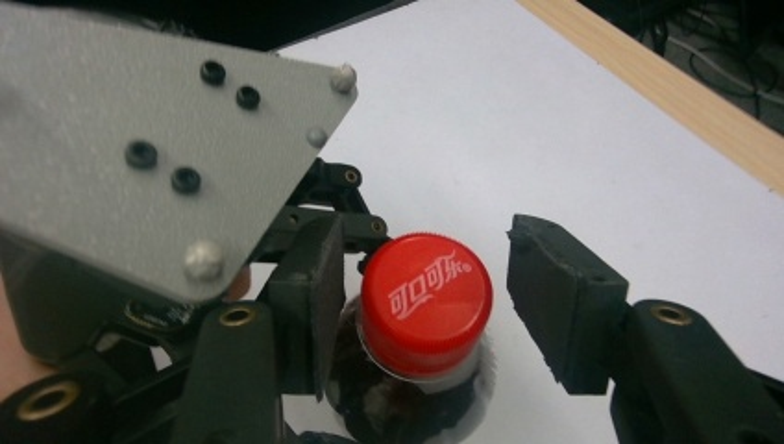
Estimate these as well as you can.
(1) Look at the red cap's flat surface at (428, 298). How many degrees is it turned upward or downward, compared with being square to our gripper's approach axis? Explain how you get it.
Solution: Normal (right, down, forward): [0.00, -0.46, -0.89]
Fingers: [-0.01, -0.31, 0.95]
Result: Up by 45 degrees
